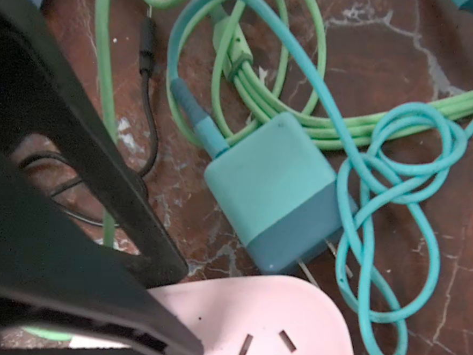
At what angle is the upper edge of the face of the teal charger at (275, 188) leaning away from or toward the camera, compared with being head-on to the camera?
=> 23° away
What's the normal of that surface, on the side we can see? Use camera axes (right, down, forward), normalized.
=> [-0.18, -0.41, -0.90]
